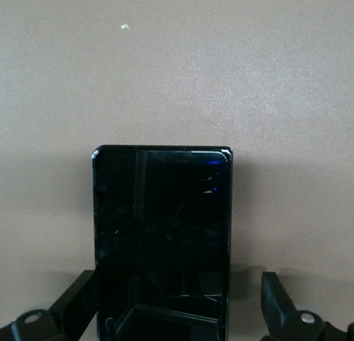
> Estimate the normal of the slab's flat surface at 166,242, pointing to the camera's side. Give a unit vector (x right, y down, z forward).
(-0.15, 0.10, -0.98)
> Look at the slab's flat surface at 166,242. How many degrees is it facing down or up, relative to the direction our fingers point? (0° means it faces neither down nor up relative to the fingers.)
1 degree down
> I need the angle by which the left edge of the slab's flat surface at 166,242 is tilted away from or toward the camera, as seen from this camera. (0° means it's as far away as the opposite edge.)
11 degrees away
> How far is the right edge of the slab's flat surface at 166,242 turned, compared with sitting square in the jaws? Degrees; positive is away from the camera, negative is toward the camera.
-4
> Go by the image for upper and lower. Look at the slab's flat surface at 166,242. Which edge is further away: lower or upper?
lower
